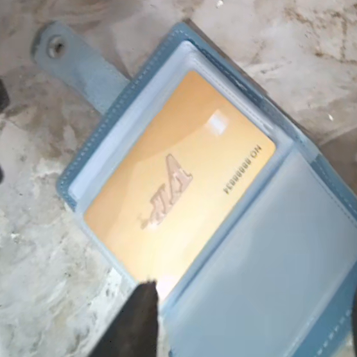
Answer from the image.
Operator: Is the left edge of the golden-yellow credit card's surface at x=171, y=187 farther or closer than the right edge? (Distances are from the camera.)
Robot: farther
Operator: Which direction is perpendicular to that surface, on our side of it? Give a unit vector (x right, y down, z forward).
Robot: (-0.42, 0.06, -0.91)
